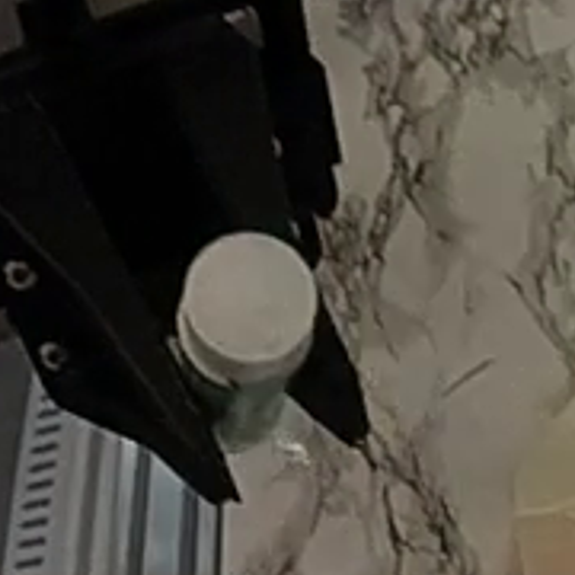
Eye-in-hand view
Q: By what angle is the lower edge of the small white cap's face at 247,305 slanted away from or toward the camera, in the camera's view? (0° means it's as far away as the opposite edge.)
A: 15 degrees toward
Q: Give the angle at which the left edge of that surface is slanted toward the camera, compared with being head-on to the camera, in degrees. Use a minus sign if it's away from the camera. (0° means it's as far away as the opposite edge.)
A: -5
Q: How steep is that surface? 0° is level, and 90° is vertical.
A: 33 degrees
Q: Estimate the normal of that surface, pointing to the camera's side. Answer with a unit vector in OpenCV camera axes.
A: x=-0.06, y=-0.27, z=-0.96
